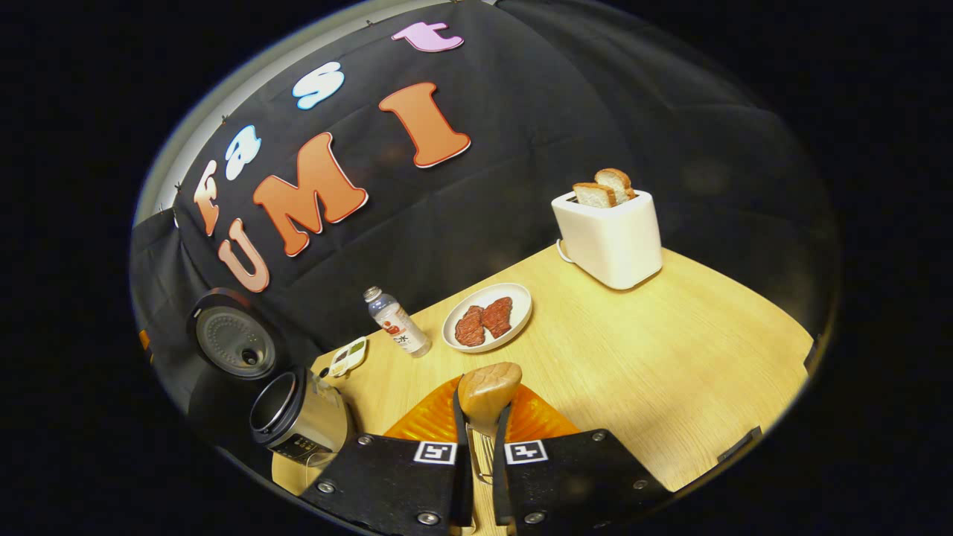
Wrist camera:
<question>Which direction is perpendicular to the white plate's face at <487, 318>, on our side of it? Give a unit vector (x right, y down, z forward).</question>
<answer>[-0.49, -0.79, -0.37]</answer>
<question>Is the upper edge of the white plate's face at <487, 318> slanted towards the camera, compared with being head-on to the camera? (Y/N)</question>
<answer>N</answer>
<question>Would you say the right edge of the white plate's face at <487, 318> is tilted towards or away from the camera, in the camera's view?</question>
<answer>towards the camera</answer>
